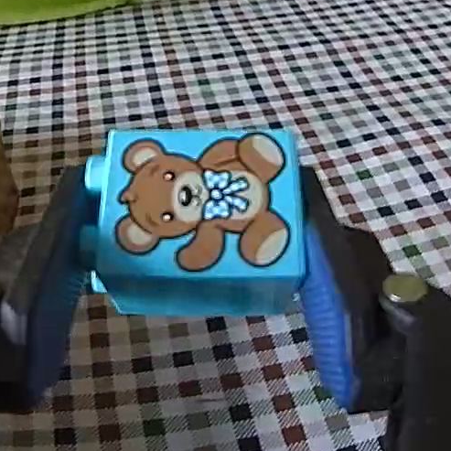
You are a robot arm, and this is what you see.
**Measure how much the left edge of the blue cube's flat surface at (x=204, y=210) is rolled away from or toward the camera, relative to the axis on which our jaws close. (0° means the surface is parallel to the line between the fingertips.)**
Away from the camera by 3 degrees.

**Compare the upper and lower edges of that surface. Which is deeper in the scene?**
The upper edge.

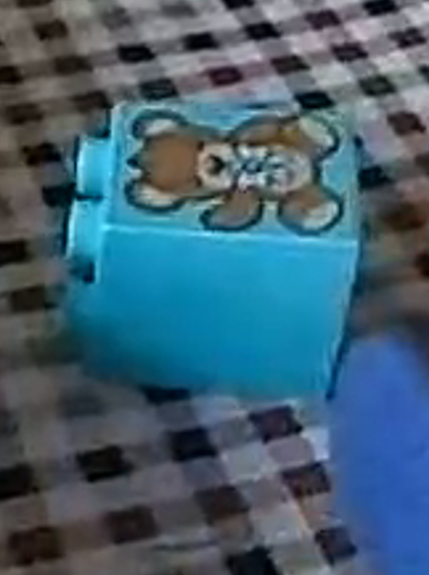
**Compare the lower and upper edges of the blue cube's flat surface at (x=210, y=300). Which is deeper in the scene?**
The lower edge.

